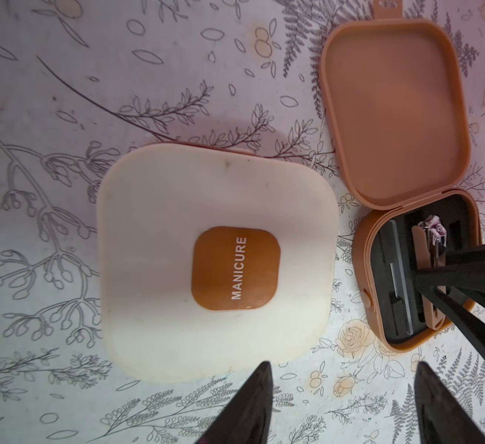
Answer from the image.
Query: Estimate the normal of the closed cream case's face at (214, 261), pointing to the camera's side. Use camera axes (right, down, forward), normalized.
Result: x=0.03, y=0.16, z=-0.99
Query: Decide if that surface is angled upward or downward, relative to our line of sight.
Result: downward
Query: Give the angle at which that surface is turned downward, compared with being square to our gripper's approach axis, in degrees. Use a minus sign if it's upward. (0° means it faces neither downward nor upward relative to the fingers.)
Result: -15
